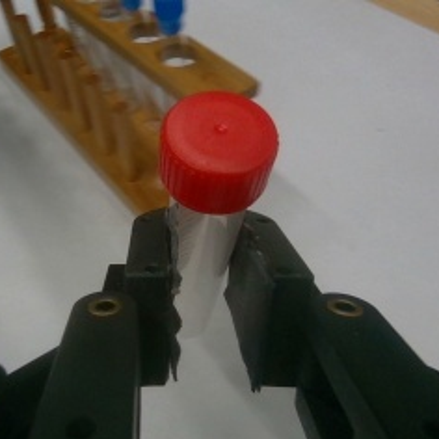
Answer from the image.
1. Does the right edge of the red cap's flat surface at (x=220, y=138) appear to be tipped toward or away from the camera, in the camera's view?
away from the camera
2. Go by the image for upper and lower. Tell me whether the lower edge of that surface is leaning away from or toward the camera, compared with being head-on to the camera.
toward the camera
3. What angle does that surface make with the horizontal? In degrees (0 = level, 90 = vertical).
7 degrees
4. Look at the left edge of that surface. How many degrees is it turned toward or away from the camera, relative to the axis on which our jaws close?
0 degrees
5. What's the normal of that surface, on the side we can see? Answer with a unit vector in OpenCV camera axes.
[0.13, -0.48, -0.87]
